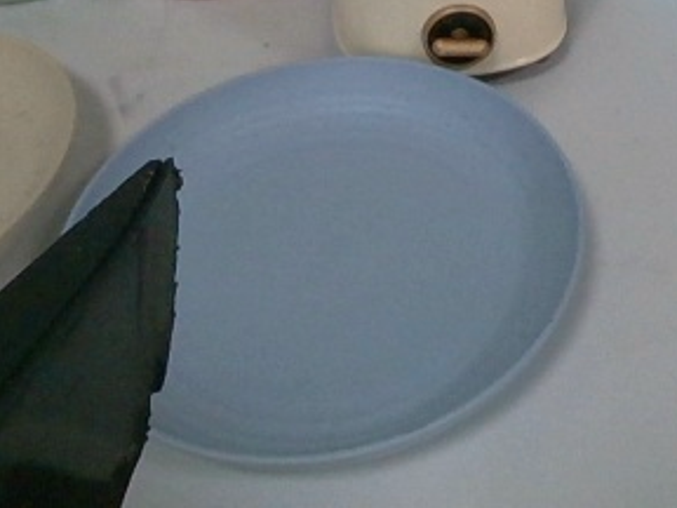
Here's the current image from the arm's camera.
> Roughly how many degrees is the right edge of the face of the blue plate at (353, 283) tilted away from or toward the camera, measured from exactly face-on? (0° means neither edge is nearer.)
toward by 8 degrees
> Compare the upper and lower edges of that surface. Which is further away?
upper
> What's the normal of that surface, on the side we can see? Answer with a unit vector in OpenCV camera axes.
[-0.12, -0.66, -0.75]
